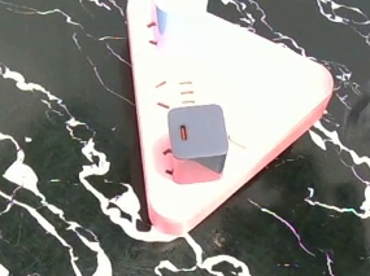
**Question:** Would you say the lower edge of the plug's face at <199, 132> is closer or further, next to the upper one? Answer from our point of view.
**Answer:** Closer.

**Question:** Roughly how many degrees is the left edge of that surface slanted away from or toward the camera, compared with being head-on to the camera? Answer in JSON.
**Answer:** {"direction": "toward", "degrees": 2}

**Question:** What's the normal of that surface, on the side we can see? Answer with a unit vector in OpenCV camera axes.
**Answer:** [0.00, -0.48, -0.88]

